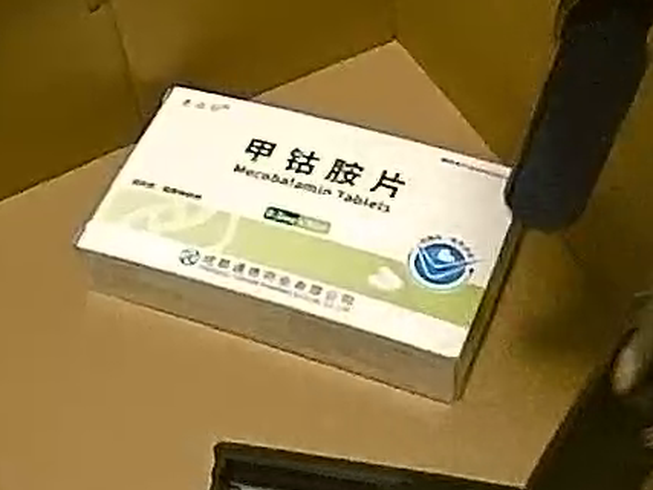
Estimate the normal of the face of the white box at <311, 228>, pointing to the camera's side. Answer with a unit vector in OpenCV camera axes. x=-0.08, y=-0.59, z=-0.80
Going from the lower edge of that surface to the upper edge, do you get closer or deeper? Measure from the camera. Deeper
